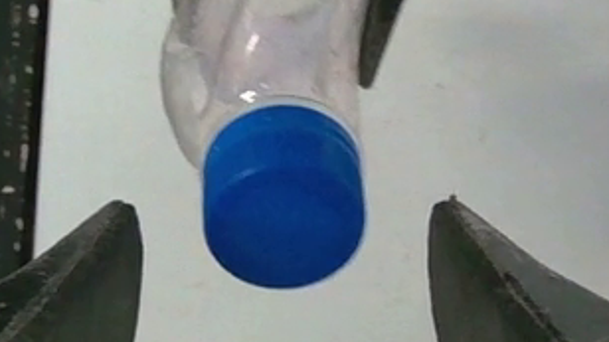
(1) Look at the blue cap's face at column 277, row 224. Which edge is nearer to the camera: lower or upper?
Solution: upper
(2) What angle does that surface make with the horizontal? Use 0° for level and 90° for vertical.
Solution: 42°
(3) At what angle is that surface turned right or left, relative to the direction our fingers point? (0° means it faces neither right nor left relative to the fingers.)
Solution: right by 2°
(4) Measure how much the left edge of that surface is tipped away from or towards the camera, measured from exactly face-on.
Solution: towards by 1°
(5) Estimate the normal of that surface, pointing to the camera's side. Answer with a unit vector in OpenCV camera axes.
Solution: x=0.04, y=0.45, z=-0.89
